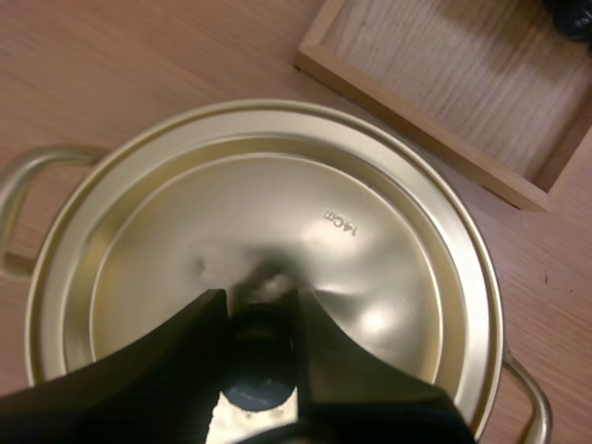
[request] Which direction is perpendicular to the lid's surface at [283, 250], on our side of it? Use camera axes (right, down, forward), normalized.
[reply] (0.00, 0.06, -1.00)
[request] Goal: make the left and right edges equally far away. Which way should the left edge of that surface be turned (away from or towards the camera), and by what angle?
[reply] turn it 2° towards the camera
